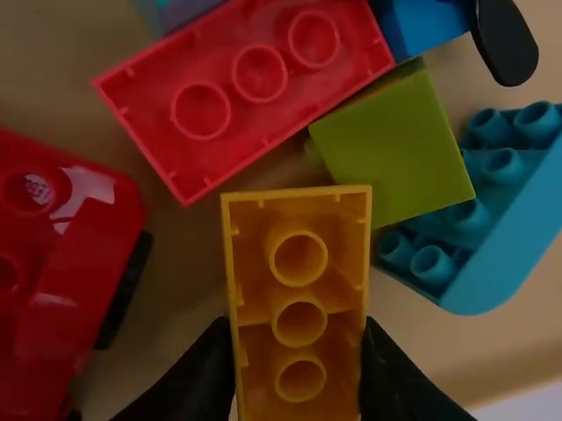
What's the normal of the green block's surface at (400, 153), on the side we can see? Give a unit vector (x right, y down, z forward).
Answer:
(-0.20, 0.34, -0.92)
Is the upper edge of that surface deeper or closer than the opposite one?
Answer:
closer
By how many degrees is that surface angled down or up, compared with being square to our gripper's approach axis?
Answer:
up by 5°
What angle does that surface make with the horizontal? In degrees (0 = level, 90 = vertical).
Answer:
30°
